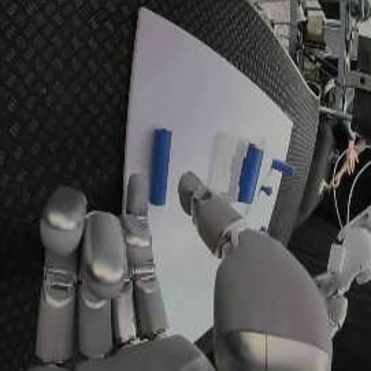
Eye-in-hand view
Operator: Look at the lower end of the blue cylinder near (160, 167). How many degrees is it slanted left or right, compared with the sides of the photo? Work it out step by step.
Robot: Ends: lower (157, 205); upper (163, 129)
Result: 5 degrees left.
